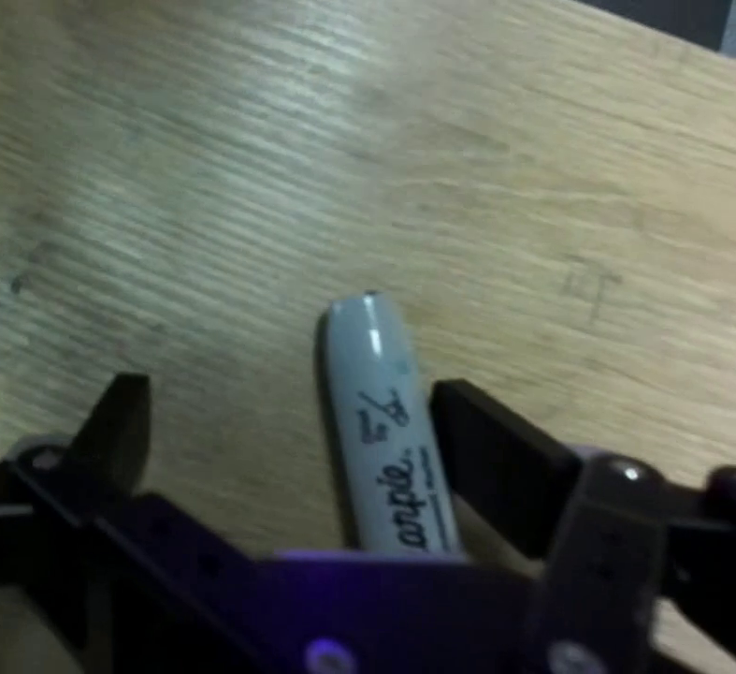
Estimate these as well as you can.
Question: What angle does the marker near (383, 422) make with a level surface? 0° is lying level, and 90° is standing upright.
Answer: 1 degree

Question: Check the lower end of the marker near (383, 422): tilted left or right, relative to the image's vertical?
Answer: right

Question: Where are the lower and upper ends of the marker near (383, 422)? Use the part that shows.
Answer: (413, 558) and (354, 294)

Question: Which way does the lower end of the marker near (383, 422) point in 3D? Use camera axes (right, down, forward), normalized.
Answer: [0.21, 0.97, -0.13]

